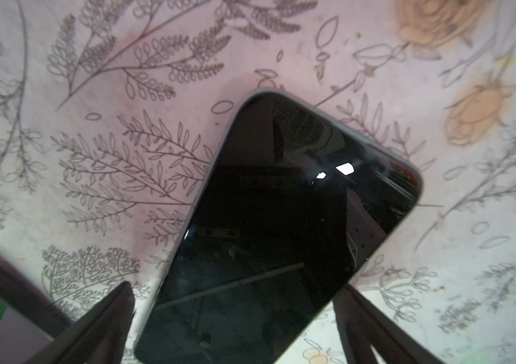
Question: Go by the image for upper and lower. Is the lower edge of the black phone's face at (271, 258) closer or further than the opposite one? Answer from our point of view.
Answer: Further

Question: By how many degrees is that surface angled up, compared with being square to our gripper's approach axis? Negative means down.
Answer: 7

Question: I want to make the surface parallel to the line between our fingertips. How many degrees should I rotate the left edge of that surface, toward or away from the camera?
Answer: Turn it 5° toward the camera

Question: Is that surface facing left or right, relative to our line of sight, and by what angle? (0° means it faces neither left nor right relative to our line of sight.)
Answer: 6° right

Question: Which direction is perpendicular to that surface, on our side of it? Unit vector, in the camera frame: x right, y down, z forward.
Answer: (0.04, 0.37, -0.93)

